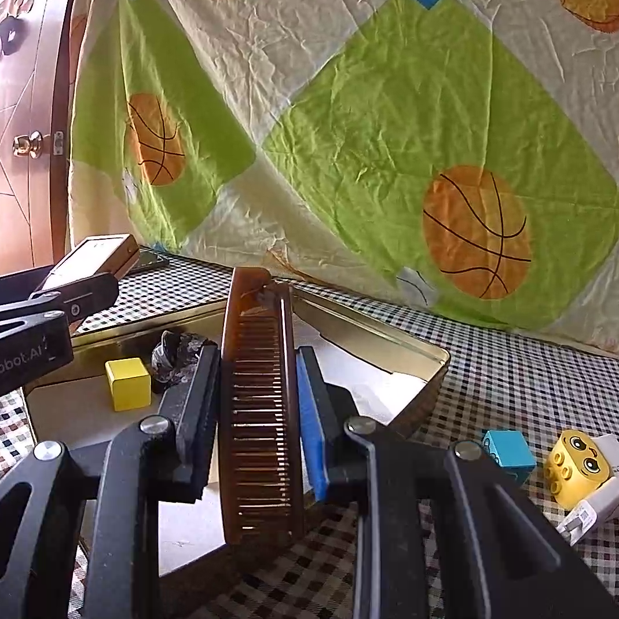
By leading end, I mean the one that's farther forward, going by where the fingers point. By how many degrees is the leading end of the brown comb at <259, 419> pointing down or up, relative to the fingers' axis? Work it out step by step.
Ends: upper <253, 266>; lower <265, 569>
Axis, lower to upper (right, down, forward): x=-0.12, y=-0.85, z=0.51
Fingers: x=-0.15, y=-0.37, z=0.92
Result: 37° up
